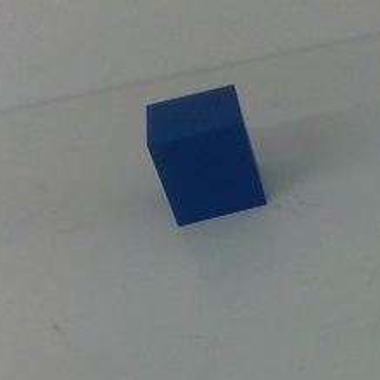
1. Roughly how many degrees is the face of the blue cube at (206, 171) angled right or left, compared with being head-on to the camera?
right by 4 degrees
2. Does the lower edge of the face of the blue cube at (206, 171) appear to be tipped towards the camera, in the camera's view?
no
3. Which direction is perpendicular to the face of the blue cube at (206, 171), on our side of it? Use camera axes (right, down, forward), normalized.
[0.05, 0.48, -0.87]
